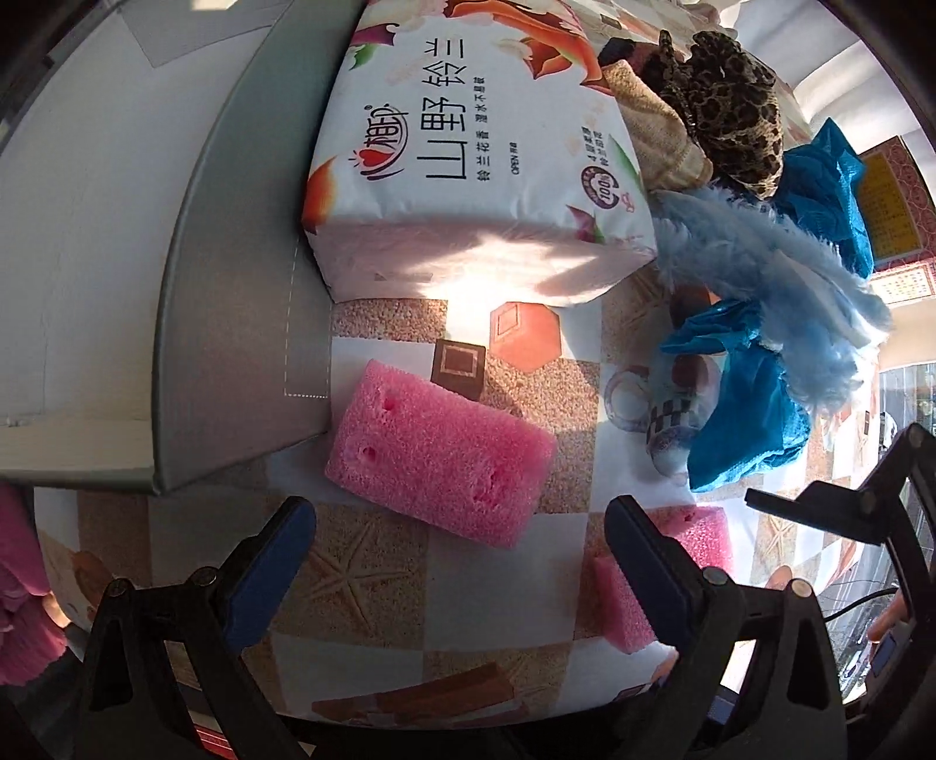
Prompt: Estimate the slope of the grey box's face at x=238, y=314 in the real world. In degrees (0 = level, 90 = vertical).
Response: 90°

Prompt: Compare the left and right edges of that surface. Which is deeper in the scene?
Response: the right edge

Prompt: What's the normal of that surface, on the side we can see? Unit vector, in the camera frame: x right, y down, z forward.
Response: (0.99, 0.02, 0.16)

